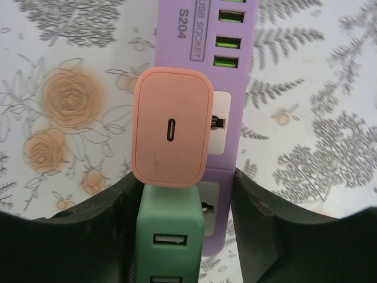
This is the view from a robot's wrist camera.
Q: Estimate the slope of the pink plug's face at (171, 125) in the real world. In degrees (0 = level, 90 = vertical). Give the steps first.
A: Normal (right, down, forward): (0.04, 0.19, -0.98)
Up: (0.02, 0.19, -0.98)
Result: 1°.
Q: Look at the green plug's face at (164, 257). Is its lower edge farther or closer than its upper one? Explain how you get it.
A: Normal (right, down, forward): (0.03, 0.12, -0.99)
Result: Farther.
